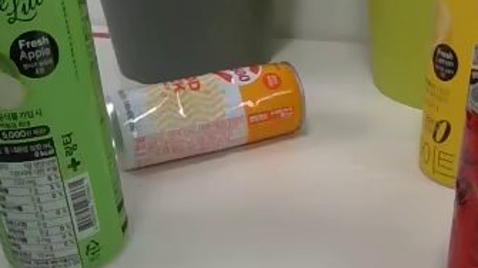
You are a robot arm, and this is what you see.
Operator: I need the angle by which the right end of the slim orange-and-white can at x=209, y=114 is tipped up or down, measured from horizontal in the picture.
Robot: 12° up.
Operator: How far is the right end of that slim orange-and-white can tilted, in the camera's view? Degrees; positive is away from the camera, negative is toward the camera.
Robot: 15
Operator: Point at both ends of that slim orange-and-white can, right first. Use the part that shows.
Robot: x=303, y=94 and x=113, y=135
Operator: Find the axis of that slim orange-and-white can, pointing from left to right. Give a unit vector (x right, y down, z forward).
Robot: x=0.93, y=-0.22, z=0.29
